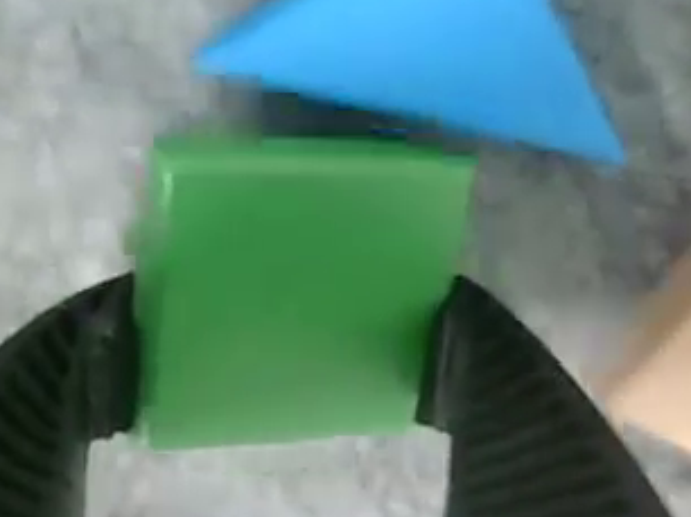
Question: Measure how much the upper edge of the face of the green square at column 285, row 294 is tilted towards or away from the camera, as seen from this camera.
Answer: towards the camera by 27°

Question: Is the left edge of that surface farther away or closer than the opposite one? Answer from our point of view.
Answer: closer

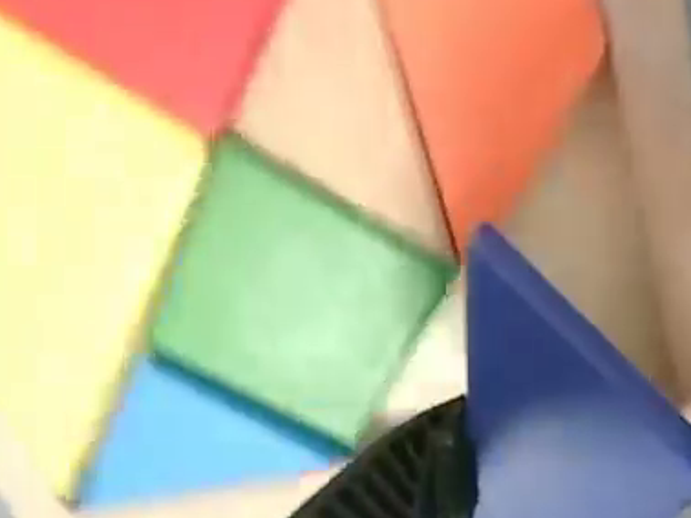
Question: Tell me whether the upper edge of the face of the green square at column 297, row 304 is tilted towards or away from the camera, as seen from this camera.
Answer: towards the camera

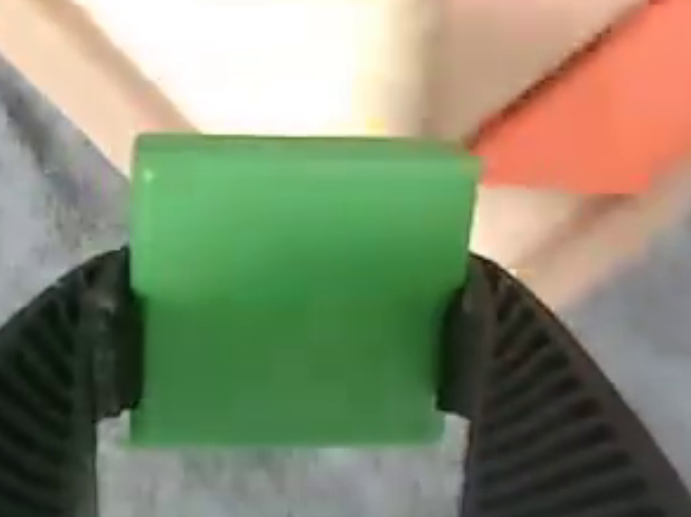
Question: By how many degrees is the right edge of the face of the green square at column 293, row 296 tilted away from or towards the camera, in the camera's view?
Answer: away from the camera by 4°

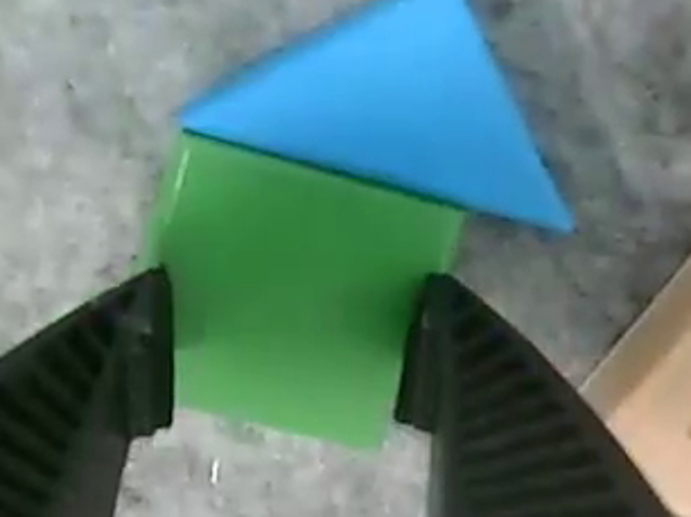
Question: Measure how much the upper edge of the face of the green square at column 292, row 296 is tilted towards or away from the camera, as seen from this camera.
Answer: towards the camera by 25°

